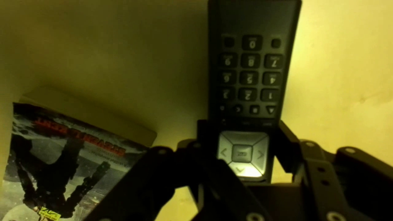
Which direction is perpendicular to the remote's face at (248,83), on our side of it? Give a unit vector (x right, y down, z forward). (-0.07, 0.33, -0.94)
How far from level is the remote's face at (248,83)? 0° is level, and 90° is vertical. 3 degrees
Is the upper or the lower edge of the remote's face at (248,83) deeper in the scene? Lower
